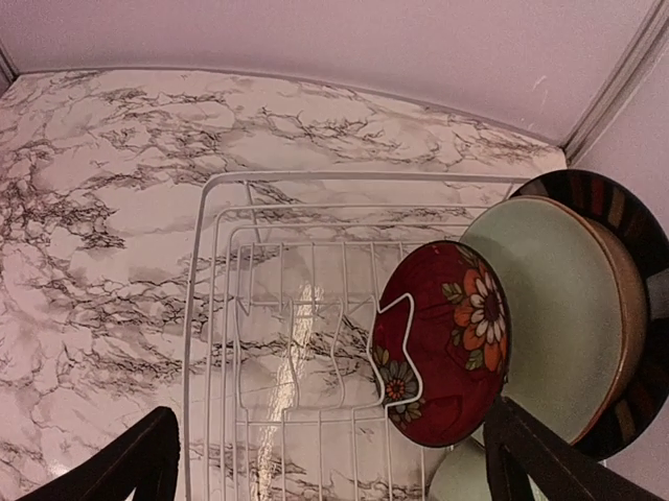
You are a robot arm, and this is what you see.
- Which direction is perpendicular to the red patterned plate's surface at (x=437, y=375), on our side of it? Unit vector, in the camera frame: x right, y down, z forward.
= [-0.86, -0.32, -0.39]
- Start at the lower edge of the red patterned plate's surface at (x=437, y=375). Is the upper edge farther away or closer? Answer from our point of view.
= Farther away
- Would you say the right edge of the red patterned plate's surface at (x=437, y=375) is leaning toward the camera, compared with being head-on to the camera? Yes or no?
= Yes
